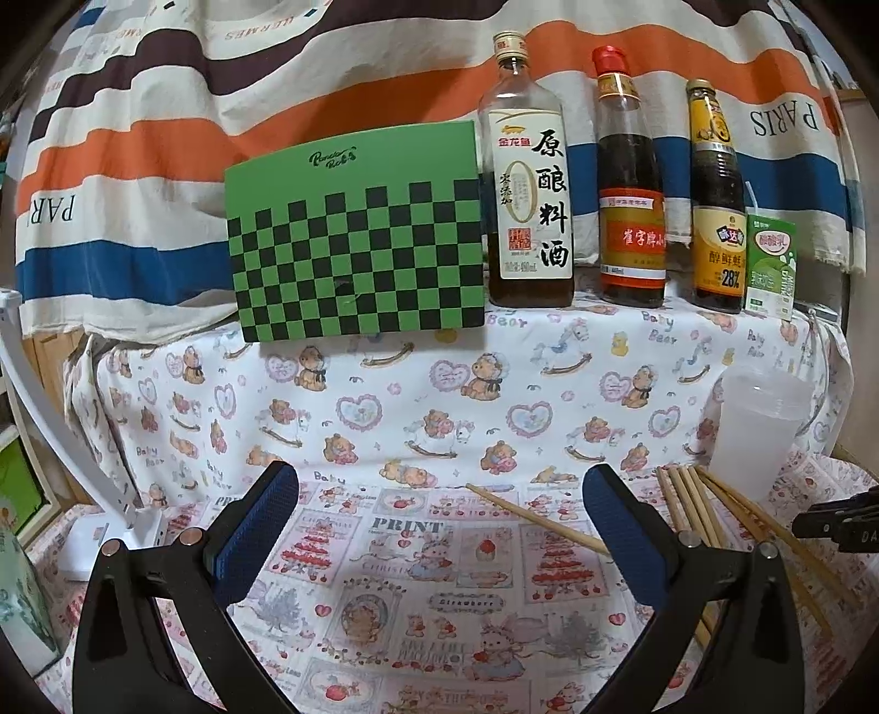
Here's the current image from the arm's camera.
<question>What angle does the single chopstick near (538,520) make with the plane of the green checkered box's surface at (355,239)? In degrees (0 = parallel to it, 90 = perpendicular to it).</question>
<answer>42 degrees</answer>
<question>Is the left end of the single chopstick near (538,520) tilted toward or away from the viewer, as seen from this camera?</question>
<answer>away</answer>
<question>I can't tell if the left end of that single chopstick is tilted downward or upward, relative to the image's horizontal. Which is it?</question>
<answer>up</answer>
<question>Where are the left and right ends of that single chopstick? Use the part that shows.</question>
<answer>(466,485) and (611,551)</answer>
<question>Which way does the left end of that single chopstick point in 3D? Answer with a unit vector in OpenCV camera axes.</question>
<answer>[-0.71, -0.17, 0.68]</answer>
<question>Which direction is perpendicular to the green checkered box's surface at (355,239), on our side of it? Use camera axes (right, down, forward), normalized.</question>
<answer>[-0.03, 0.35, -0.94]</answer>
